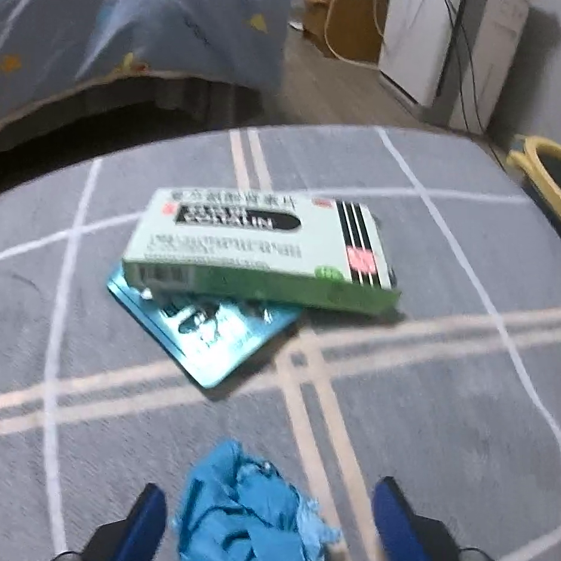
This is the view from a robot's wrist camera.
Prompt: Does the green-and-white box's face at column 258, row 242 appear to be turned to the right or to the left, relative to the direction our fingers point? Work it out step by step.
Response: Normal (right, down, forward): (0.16, -0.71, -0.69)
Fingers: (-0.04, 0.04, 1.00)
Result: to the right

